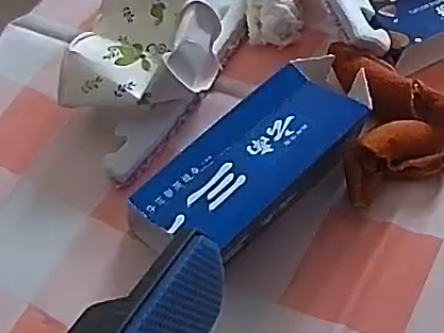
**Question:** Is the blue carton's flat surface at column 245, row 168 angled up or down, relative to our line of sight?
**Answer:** up

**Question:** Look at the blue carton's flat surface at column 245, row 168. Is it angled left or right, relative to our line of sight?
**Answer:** left

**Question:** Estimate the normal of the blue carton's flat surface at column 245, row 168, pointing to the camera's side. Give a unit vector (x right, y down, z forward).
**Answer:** [-0.28, -0.63, -0.73]

